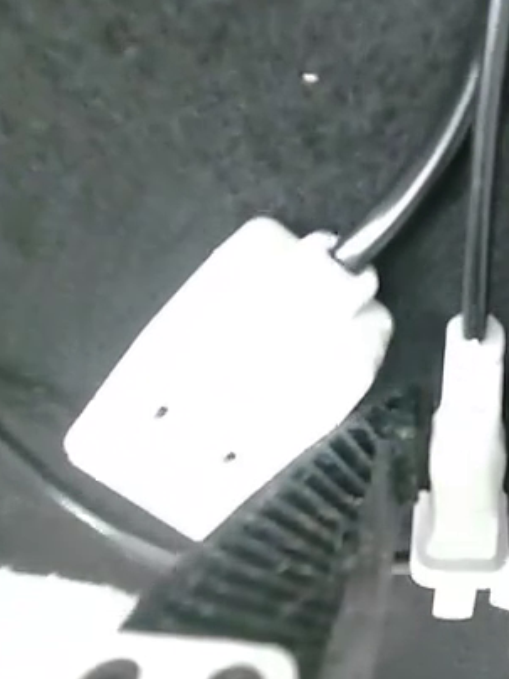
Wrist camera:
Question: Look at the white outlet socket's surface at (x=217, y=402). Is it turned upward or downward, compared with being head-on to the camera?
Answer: Downward.

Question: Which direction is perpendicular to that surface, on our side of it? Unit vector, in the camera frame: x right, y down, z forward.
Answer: x=-0.28, y=0.38, z=-0.88

